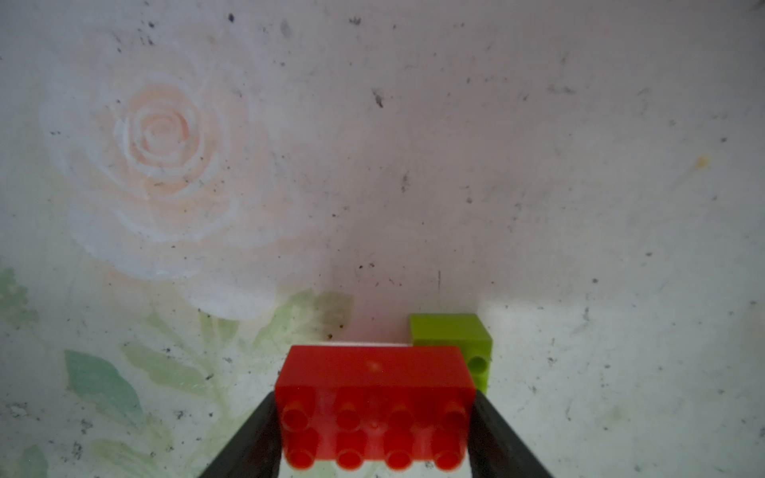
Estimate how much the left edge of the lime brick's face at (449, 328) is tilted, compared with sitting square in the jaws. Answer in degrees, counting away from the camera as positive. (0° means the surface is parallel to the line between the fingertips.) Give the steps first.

Normal (right, down, forward): x=-0.01, y=-0.96, z=-0.28
Line between the fingertips: x=1.00, y=0.01, z=0.02
Result: 2

